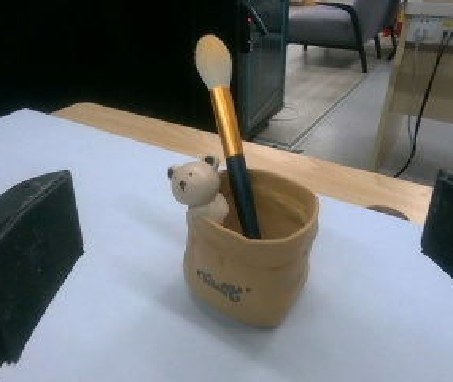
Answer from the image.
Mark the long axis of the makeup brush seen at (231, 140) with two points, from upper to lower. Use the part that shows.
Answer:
(209, 34) and (252, 239)
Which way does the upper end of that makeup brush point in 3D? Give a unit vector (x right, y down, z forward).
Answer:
x=-0.19, y=-0.96, z=0.20
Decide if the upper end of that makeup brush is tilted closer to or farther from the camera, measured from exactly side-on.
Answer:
Farther
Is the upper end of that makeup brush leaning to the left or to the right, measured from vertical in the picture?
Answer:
Left
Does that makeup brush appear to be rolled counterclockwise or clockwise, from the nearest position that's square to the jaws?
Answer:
CCW
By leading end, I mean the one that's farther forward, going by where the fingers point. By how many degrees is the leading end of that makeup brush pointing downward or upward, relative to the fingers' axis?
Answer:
60 deg up
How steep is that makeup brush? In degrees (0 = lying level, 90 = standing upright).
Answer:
43 deg
